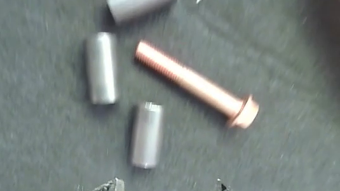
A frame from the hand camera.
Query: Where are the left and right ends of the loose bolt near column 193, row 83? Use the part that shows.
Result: column 136, row 46 and column 253, row 120
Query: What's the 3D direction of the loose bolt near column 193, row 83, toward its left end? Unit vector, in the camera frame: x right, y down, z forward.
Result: (-0.84, -0.53, -0.07)
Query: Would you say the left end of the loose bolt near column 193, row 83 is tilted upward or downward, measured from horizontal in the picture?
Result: upward
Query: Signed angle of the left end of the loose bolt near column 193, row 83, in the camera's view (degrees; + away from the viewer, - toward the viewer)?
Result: -7
